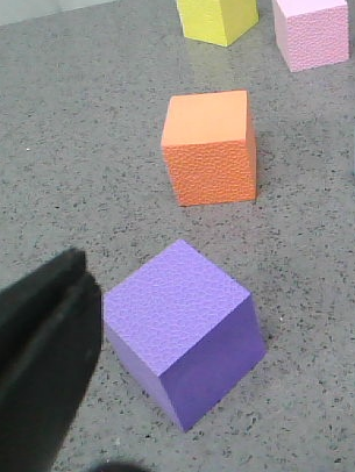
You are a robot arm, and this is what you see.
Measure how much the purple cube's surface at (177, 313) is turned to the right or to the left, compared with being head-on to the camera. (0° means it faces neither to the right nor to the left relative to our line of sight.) 16 degrees left.
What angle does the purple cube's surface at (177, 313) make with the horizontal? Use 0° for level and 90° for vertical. 0 degrees.
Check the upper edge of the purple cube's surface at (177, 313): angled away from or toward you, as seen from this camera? Away.
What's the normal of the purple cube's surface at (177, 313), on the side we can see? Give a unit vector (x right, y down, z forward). x=-0.22, y=-0.66, z=-0.72
